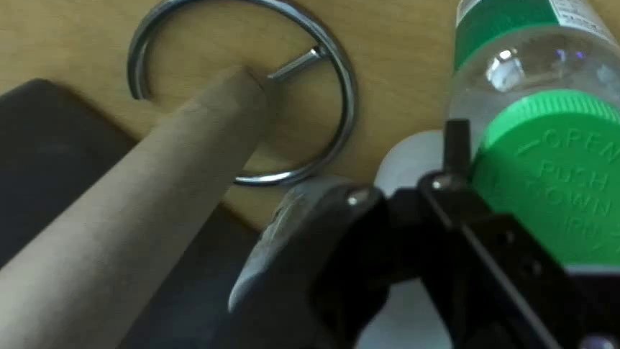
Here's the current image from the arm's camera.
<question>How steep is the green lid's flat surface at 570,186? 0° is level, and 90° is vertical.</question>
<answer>13°</answer>
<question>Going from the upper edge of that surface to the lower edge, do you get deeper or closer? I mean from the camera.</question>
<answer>deeper</answer>
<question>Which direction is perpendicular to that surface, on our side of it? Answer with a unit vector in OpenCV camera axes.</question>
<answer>[-0.25, 0.36, -0.90]</answer>
